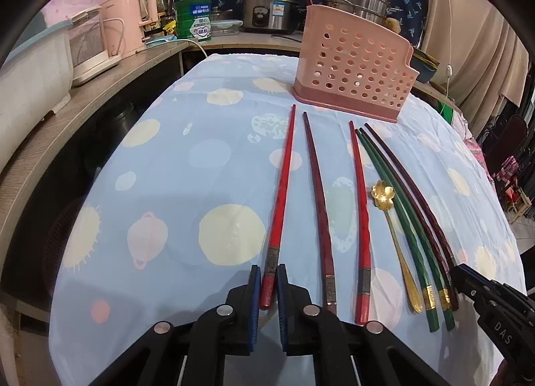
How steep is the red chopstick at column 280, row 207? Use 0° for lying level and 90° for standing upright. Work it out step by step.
Ends: upper column 294, row 104; lower column 264, row 309
Axis, lower to upper (right, down, forward): [0.15, -0.77, 0.62]
Up: [0.08, -0.61, -0.79]
Result: 0 deg
